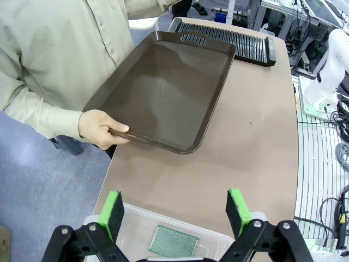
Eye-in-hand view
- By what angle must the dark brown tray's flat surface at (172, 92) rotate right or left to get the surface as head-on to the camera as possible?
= Turn it 8° right
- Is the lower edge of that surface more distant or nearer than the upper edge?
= Nearer
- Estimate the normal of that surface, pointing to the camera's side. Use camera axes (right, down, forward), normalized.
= x=-0.09, y=-0.51, z=-0.86
